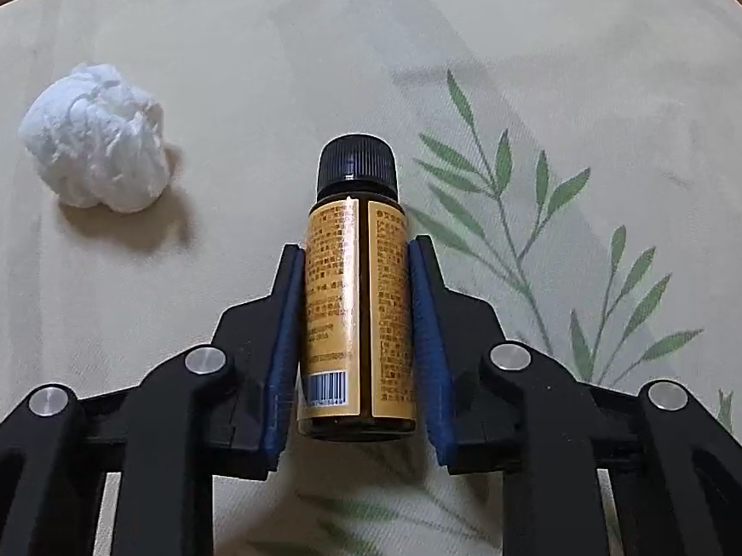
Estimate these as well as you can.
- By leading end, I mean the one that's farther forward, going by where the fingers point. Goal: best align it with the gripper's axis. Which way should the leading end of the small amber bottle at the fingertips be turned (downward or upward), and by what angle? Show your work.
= Ends: upper (357, 134); lower (355, 440)
Axis, lower to upper (right, down, forward): x=-0.01, y=-0.89, z=0.45
Fingers: x=-0.04, y=-0.52, z=0.85
Result: Turn it down by 32 degrees.
